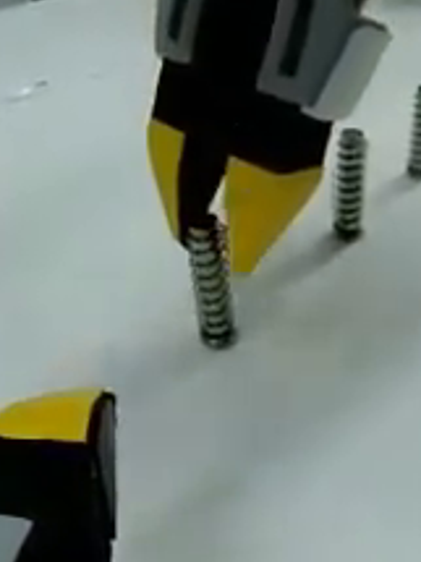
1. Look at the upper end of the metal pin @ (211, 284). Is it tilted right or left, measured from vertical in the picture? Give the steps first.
Ends: upper (203, 221); lower (221, 346)
Result: left
